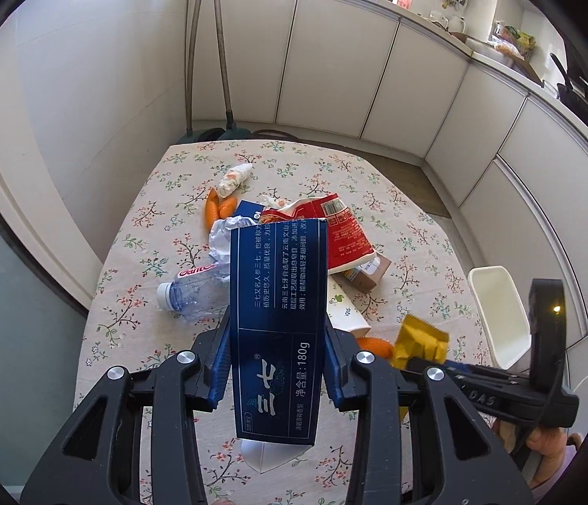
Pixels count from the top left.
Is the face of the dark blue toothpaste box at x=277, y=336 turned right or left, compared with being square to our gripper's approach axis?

left

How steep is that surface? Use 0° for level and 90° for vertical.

36 degrees

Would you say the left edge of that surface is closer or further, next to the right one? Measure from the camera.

further

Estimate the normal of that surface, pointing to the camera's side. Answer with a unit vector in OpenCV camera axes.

(-0.13, -0.08, -0.99)

